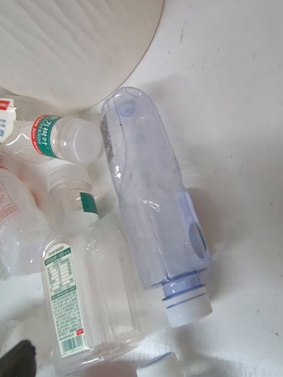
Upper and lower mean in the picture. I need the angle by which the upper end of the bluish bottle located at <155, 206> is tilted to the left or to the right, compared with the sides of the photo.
to the left by 17 degrees
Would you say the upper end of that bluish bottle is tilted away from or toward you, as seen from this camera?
away from me
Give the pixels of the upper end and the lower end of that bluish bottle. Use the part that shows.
<118, 89> and <191, 322>
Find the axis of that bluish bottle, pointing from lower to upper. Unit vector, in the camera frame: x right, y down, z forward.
(-0.28, -0.88, 0.38)
